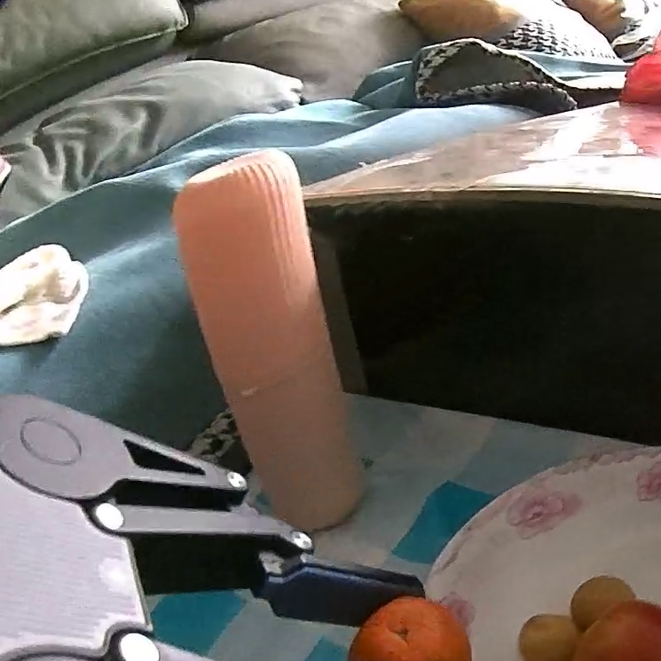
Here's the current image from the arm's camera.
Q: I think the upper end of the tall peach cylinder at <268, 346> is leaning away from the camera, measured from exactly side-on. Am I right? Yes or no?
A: no
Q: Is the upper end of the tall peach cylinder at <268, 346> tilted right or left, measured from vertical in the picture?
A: left
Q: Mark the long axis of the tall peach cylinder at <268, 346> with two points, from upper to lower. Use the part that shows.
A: <235, 158> and <324, 530>
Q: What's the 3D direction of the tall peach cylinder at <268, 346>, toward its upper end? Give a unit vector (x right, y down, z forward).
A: (-0.22, -0.90, -0.37)
